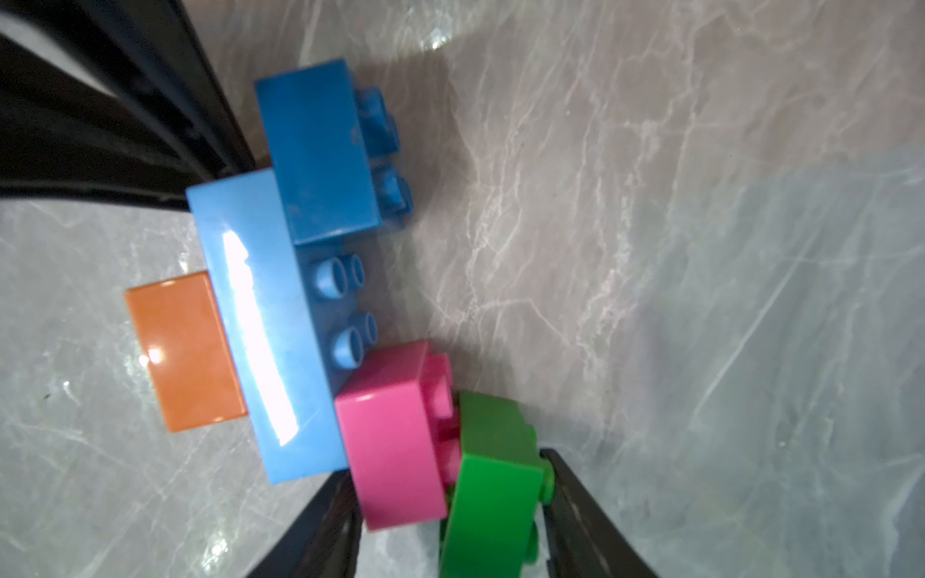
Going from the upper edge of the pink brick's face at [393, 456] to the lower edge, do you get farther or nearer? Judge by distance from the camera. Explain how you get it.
Normal (right, down, forward): [0.04, 0.13, -0.99]
Result: Farther
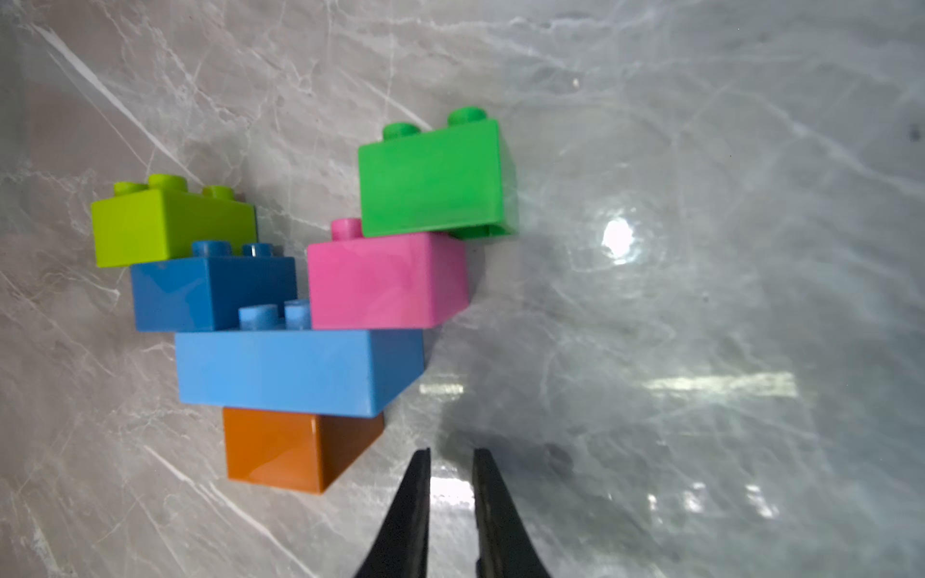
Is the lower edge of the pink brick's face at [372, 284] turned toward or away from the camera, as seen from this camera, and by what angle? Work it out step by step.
Normal (right, down, forward): [-0.24, 0.08, -0.97]
Result: Away from the camera by 5°
